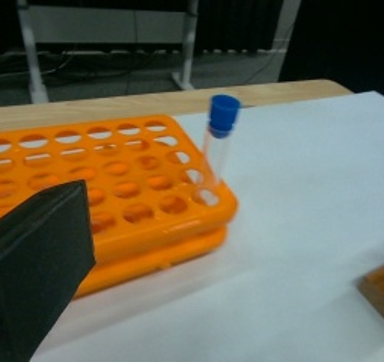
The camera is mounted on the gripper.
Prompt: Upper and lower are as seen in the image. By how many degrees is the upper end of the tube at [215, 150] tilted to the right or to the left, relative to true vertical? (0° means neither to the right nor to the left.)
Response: 0 deg

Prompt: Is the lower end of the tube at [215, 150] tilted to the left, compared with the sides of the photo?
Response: yes

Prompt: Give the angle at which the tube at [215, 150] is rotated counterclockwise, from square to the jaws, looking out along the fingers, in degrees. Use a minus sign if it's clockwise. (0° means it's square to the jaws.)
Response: -11

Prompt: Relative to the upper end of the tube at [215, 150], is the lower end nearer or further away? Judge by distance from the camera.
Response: further away

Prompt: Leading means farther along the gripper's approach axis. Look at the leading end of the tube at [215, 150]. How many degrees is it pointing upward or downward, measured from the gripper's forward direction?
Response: downward by 64 deg

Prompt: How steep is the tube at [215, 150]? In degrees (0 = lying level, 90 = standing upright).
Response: 86 deg

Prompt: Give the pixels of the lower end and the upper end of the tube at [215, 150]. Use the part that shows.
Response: [204, 203] and [226, 95]

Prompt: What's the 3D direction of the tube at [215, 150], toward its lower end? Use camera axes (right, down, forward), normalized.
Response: x=-0.11, y=0.71, z=0.69

